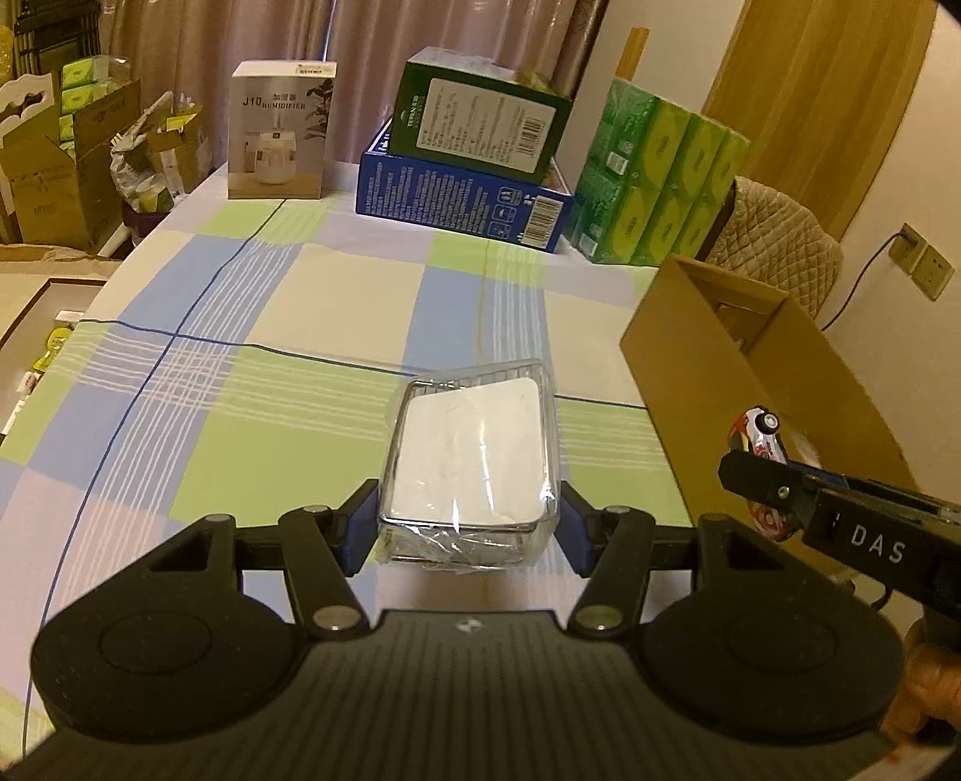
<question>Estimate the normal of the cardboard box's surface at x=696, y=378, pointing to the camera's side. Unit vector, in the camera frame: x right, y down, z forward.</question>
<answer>(-0.97, -0.07, -0.22)</answer>
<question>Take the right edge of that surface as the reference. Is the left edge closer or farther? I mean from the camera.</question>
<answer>Farther</answer>
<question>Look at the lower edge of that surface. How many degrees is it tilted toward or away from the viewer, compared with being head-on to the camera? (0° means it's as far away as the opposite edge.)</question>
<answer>Toward the viewer by 6 deg</answer>
